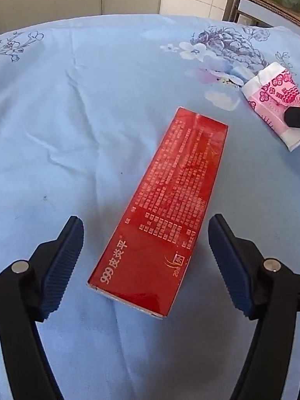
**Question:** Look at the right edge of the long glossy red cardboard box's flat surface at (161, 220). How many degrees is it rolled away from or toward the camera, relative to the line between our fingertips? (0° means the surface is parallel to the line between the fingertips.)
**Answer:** 6° away

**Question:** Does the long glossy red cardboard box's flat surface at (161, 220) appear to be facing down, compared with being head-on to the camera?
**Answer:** No

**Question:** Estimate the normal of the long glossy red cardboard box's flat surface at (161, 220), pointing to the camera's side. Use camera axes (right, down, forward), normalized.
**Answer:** [0.12, -0.44, -0.89]

